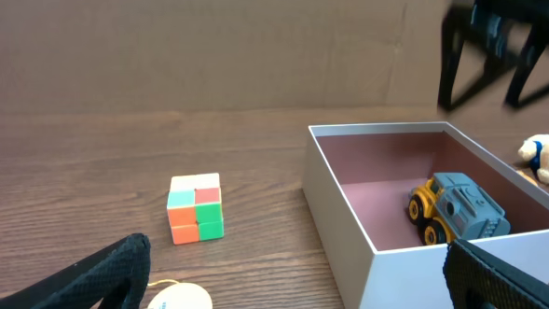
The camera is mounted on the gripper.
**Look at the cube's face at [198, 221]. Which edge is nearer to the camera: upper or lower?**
upper

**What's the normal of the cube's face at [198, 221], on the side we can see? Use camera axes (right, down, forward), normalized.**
x=0.18, y=0.57, z=-0.81

